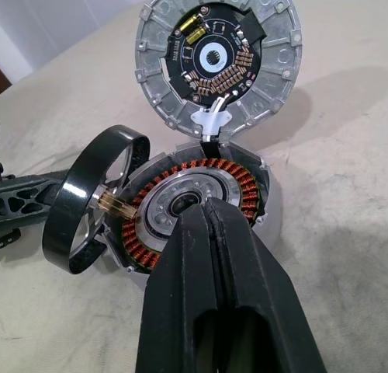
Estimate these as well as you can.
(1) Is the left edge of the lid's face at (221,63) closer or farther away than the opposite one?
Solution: farther away
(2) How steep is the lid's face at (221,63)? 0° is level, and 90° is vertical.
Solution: 66 degrees
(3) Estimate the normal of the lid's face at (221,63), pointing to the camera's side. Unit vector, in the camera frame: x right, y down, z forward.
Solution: [-0.29, 0.41, -0.87]
